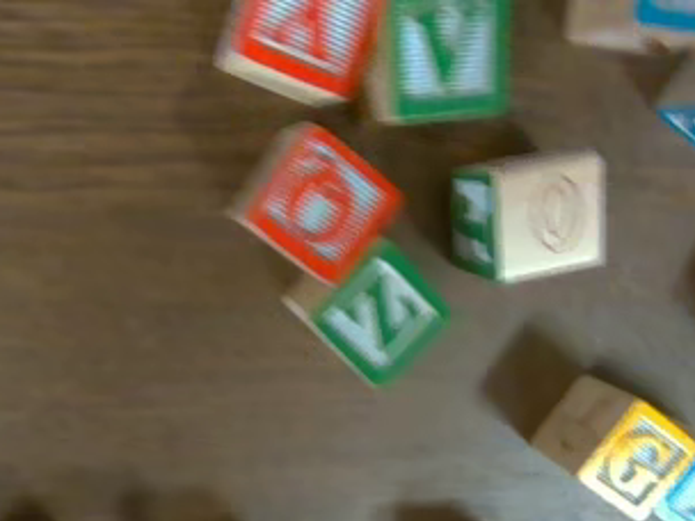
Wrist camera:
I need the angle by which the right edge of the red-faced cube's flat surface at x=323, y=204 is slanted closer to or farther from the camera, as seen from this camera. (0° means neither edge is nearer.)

Farther by 13 degrees

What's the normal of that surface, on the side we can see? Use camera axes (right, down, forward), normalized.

[0.26, 0.13, -0.96]

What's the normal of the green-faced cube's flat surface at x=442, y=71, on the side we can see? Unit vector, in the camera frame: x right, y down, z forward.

[0.27, 0.13, -0.96]

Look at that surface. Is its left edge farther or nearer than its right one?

Nearer

